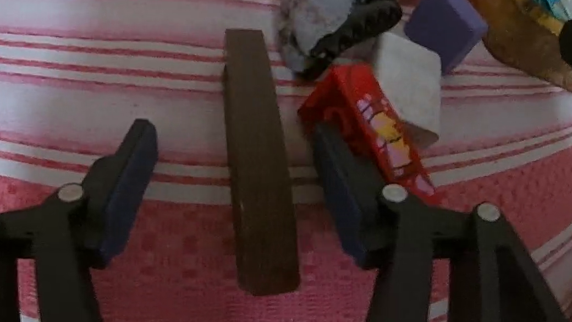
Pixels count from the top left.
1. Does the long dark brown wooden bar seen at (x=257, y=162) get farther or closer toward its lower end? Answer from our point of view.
Closer
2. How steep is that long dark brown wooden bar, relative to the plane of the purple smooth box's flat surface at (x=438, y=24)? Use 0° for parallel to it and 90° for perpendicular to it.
17°
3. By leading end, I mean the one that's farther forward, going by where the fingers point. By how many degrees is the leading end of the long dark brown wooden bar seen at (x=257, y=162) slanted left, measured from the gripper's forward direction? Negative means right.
4
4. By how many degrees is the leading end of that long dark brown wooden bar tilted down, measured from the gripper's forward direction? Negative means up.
-34
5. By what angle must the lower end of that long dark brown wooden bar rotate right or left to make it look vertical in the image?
Turn it 6° left
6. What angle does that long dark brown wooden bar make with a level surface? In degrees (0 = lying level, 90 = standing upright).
2°
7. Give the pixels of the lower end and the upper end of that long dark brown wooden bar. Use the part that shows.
(x=269, y=295) and (x=243, y=27)
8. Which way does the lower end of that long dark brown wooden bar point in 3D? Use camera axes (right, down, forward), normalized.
[0.14, 0.93, -0.34]
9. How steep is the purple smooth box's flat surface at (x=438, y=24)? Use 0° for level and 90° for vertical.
88°
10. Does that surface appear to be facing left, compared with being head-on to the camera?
Yep
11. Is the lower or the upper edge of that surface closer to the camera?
Upper
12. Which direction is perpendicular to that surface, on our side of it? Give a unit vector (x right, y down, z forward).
[-0.87, 0.30, -0.40]
